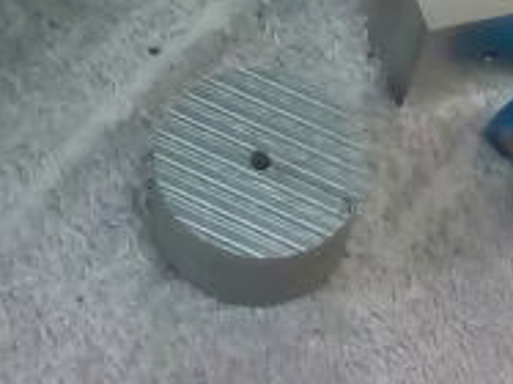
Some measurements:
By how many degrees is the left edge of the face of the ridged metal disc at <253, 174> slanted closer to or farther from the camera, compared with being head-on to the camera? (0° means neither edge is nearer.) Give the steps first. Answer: Normal (right, down, forward): x=0.09, y=-0.41, z=-0.91
Result: closer by 5°
